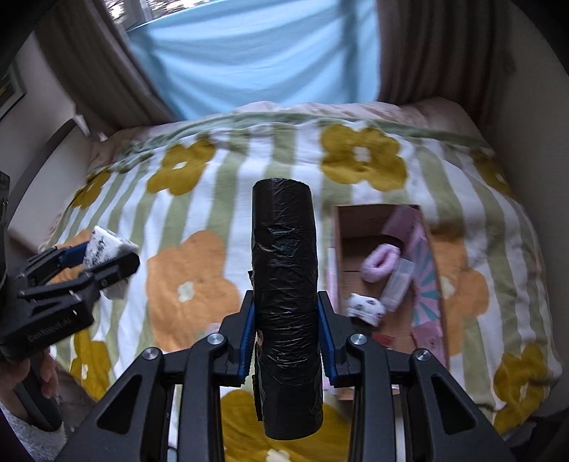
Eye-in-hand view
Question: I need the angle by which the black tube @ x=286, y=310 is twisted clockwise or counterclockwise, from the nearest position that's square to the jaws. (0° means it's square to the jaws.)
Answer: counterclockwise by 3°

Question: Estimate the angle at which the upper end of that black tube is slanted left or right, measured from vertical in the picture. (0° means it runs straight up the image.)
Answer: left by 2°

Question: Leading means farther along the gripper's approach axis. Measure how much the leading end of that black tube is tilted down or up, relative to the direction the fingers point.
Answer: up by 61°

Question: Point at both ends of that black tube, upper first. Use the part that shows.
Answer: x=281, y=178 and x=291, y=439

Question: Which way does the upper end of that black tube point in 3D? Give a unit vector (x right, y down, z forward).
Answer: [-0.04, -0.96, 0.28]

